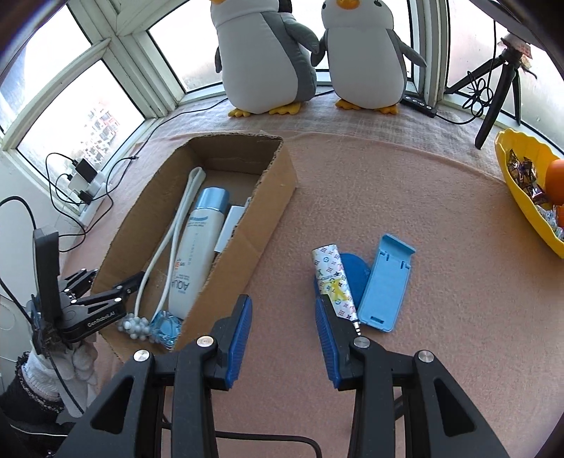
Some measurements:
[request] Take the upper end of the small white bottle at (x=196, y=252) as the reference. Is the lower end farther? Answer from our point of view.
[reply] no
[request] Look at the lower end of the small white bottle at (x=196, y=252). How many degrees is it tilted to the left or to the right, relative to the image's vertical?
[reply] to the left by 19°
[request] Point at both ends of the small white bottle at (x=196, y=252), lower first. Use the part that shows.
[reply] (x=177, y=317) and (x=221, y=188)
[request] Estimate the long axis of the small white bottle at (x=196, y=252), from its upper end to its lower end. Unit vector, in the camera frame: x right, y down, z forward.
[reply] [-0.24, 0.90, -0.37]
